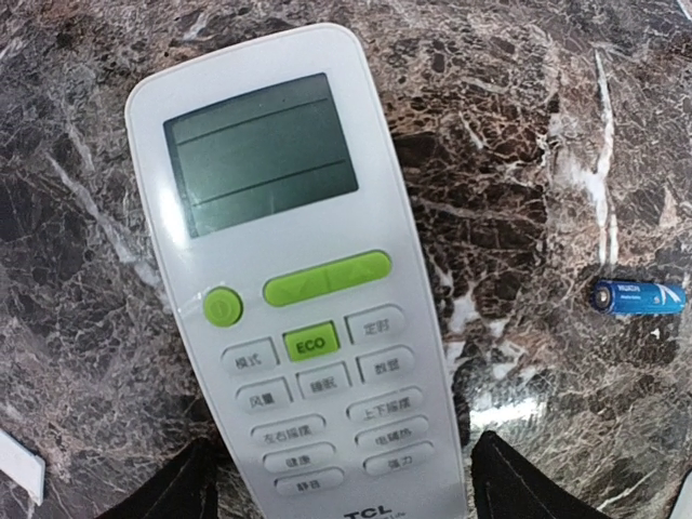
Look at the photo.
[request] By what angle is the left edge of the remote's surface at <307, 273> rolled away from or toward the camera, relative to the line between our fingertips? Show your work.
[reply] Normal (right, down, forward): (0.09, 0.09, -0.99)
Line between the fingertips: (1.00, -0.02, 0.01)
Result: Toward the camera by 5°
